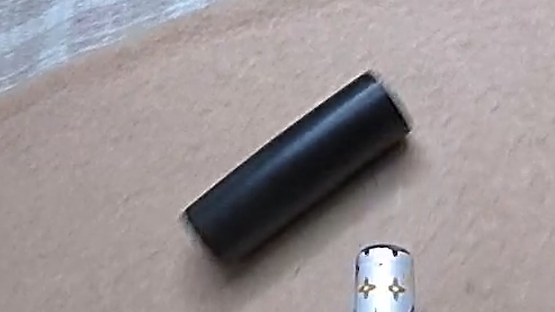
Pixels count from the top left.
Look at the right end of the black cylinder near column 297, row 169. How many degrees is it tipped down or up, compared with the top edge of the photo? 38° up.
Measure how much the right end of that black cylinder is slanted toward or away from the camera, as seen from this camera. 1° away.
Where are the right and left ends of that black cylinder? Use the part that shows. column 393, row 98 and column 203, row 244
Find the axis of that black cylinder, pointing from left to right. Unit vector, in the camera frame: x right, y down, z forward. (0.79, -0.61, 0.01)
